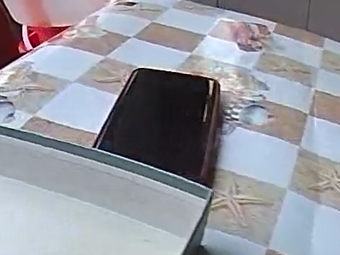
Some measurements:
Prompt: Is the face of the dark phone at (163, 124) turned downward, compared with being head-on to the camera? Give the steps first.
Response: Normal (right, down, forward): [0.07, -0.87, -0.49]
Result: Nope

